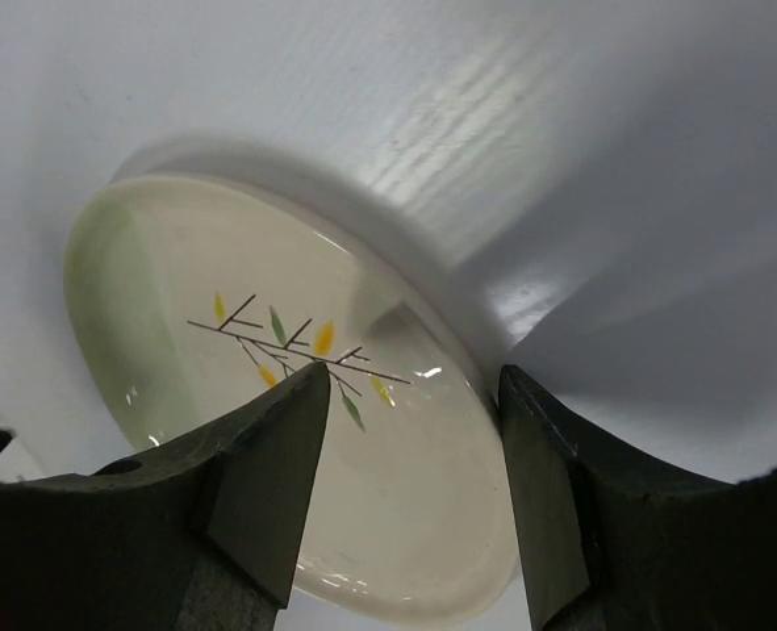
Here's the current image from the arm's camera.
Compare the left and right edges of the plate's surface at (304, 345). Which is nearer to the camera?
Right.

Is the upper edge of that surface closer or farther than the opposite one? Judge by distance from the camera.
Closer.

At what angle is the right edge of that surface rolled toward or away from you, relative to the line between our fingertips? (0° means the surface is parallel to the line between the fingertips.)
24 degrees toward.

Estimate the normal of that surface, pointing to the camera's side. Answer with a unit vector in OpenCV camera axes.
[-0.48, 0.50, -0.72]

